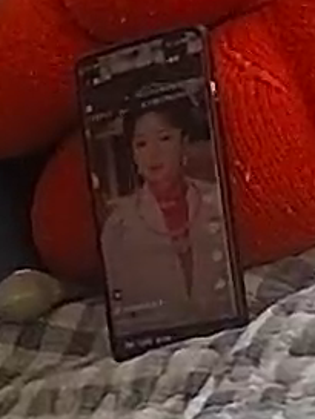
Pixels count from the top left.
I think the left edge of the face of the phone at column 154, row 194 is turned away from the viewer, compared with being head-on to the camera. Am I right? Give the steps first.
Normal (right, down, forward): x=-0.52, y=-0.03, z=-0.85
Result: Yes.

